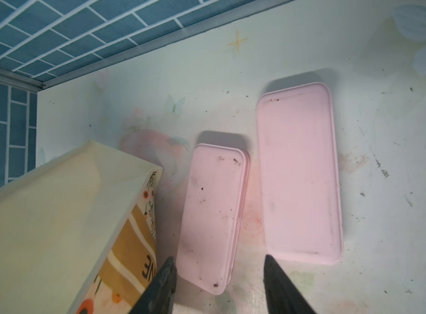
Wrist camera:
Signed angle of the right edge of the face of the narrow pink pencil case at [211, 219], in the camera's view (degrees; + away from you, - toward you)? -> -23
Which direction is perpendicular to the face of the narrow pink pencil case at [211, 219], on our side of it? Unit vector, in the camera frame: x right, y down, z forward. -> (-0.37, -0.06, -0.93)
